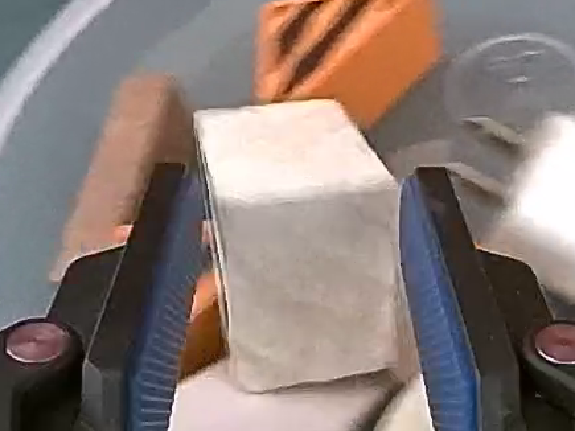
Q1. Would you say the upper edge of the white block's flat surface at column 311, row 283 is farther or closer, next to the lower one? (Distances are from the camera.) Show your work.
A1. Normal (right, down, forward): [0.05, 0.61, -0.79]
Result: Closer

